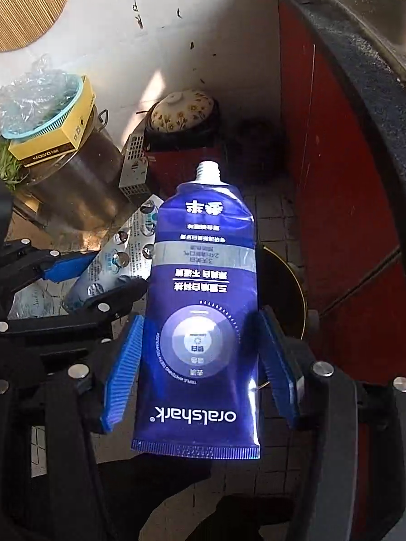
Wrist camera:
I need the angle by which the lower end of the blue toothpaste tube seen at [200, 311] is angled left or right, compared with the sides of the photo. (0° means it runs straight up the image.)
4° left
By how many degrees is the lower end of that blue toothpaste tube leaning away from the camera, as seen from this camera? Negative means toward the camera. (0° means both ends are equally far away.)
-19
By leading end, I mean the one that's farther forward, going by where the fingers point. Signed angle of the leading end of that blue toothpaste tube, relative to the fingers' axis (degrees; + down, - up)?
-49
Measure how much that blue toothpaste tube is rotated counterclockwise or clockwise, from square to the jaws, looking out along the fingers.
4° clockwise
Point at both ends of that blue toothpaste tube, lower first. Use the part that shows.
[191, 459] and [209, 161]
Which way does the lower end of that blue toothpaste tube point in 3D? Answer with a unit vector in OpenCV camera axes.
(-0.06, 0.92, -0.38)
